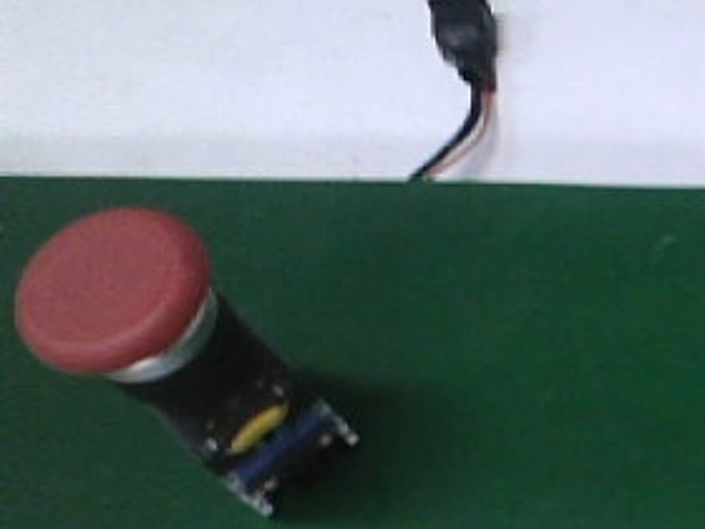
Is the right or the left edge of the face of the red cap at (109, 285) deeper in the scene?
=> Left
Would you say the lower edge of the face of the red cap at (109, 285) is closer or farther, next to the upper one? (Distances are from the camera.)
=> Closer
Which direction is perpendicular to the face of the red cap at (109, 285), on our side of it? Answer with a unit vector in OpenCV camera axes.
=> [-0.32, -0.51, -0.80]
